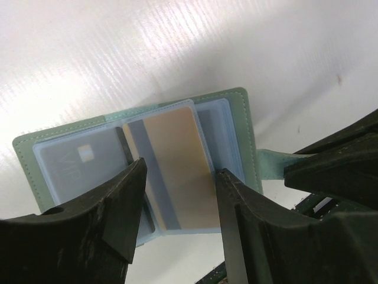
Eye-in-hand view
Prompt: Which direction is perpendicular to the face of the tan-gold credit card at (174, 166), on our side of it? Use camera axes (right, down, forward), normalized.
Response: x=-0.26, y=0.27, z=-0.93

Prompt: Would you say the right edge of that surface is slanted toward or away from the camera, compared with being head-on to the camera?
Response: toward the camera

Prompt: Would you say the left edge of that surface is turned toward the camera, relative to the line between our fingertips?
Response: nope

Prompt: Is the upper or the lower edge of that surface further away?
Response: the lower edge

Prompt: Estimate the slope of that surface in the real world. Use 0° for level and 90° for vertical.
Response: 32 deg

